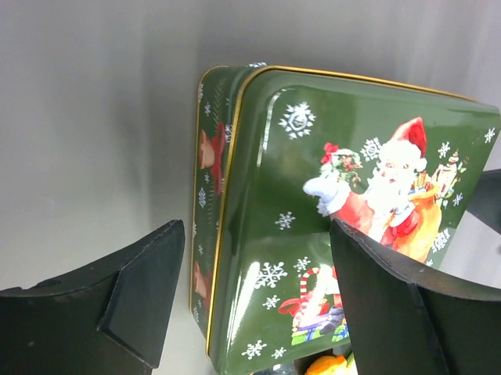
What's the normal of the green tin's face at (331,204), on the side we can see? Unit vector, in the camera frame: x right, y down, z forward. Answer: [0.41, 0.36, -0.84]
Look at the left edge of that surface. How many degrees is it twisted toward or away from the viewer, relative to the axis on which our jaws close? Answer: Toward the viewer by 26°
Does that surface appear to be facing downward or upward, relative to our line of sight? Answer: Downward
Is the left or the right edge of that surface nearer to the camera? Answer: The left edge
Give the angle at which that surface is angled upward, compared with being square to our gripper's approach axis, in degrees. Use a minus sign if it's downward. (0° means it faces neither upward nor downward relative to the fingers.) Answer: 26
